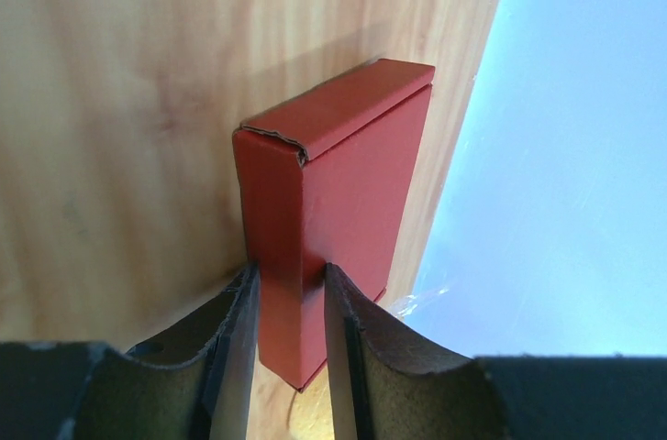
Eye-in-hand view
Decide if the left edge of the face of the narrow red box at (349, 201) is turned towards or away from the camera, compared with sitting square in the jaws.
towards
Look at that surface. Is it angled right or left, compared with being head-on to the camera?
right
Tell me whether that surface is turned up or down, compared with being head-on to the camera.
down
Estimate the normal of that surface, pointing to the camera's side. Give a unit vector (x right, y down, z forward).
(0.84, 0.36, -0.41)
